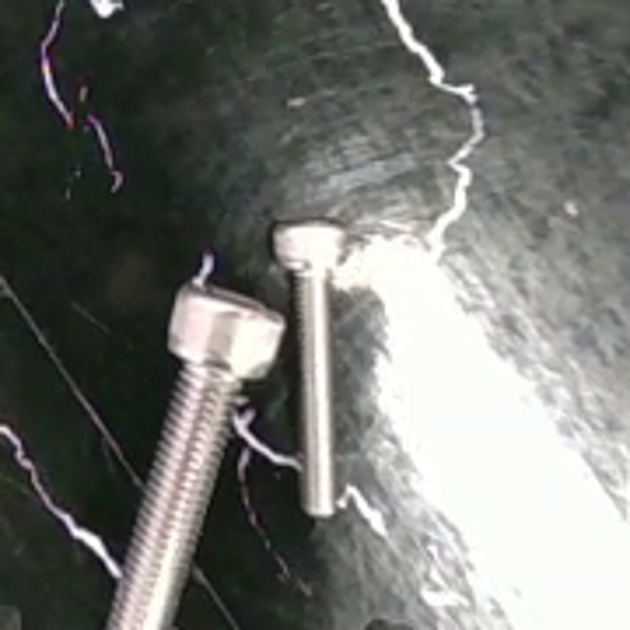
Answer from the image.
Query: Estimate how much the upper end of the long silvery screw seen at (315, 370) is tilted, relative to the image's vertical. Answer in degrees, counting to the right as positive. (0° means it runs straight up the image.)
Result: -2
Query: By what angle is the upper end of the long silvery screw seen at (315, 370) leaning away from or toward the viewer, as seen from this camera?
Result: 10 deg toward.
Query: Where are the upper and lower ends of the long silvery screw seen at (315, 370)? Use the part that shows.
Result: (309, 221) and (321, 516)
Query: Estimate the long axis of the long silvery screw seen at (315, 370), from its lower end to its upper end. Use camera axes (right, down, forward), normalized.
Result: [-0.04, -0.99, -0.14]
